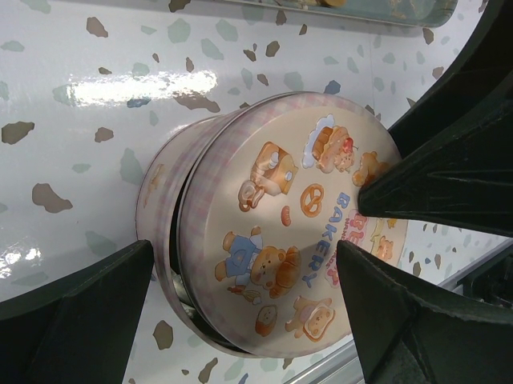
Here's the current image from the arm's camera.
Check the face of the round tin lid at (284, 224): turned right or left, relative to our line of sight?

right

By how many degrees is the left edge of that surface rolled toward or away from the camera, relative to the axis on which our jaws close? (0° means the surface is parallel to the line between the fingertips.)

28 degrees toward

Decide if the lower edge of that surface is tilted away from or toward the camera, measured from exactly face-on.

away

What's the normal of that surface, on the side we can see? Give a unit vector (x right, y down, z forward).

[0.47, 0.15, -0.87]

